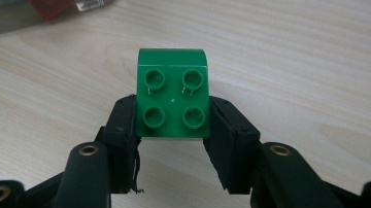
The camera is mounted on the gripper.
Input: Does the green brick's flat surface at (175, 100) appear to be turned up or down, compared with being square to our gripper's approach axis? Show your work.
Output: Normal (right, down, forward): (0.08, -0.15, -0.98)
Fingers: (-0.14, -0.33, 0.93)
Result: up
